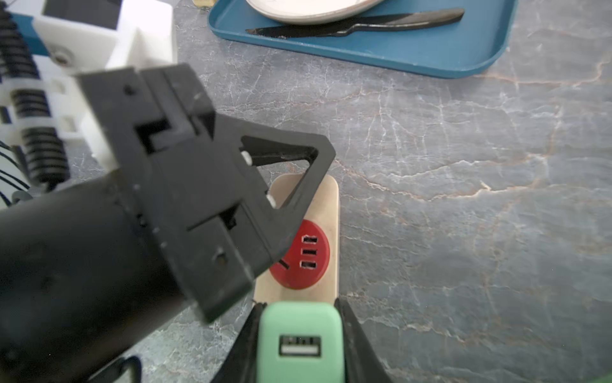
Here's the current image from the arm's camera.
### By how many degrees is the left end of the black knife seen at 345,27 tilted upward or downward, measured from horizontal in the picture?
5° down

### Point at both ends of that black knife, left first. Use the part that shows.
246,35 and 463,16

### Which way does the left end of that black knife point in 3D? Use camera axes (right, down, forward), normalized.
[-0.97, -0.10, 0.23]

